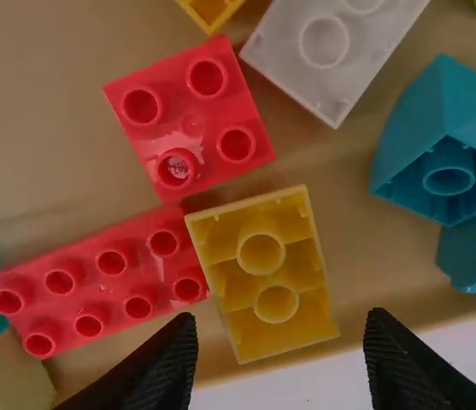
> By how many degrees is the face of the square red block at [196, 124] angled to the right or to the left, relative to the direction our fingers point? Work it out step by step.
Normal (right, down, forward): (-0.02, 0.28, -0.96)
Fingers: (0.11, -0.43, 0.89)
Result: 6° right
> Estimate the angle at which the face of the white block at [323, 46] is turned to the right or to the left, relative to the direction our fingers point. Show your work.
Normal (right, down, forward): (-0.01, 0.29, -0.96)
Fingers: (0.11, -0.43, 0.89)
Result: 7° right
